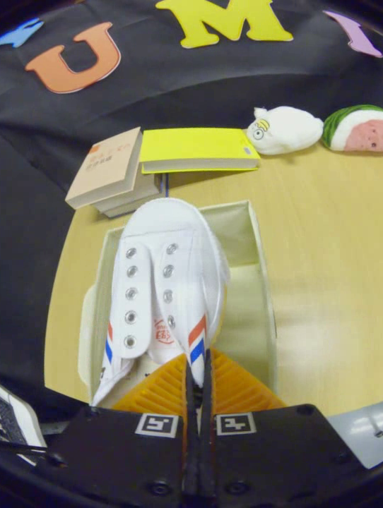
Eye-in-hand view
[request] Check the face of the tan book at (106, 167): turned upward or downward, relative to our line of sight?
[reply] Up
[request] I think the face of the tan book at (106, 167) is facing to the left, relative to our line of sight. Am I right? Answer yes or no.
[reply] Yes
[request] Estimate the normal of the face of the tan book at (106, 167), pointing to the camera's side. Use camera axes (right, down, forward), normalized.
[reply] (-0.28, -0.43, -0.86)
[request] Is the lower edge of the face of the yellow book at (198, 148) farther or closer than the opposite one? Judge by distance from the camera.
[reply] Closer
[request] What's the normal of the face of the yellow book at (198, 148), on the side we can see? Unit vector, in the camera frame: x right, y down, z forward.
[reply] (0.07, -0.47, -0.88)
